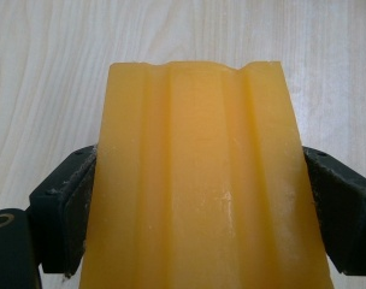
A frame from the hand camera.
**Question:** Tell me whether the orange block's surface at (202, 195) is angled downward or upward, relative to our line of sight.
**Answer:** up

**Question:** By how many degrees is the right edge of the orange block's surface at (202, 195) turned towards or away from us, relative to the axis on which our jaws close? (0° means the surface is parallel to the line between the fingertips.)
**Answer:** towards by 1°

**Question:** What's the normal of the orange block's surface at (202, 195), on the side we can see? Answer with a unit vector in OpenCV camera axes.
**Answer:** [0.02, -0.35, -0.93]

